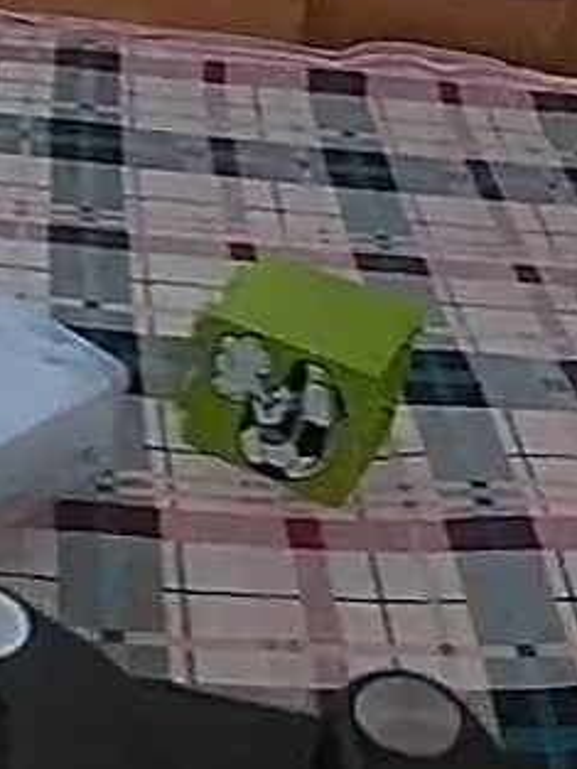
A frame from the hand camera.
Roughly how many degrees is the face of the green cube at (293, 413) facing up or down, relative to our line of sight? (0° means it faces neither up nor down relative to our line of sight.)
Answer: down by 27°
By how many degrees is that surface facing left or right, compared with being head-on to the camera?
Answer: left by 24°
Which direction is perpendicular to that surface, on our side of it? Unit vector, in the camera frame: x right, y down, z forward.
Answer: [-0.37, 0.41, -0.83]
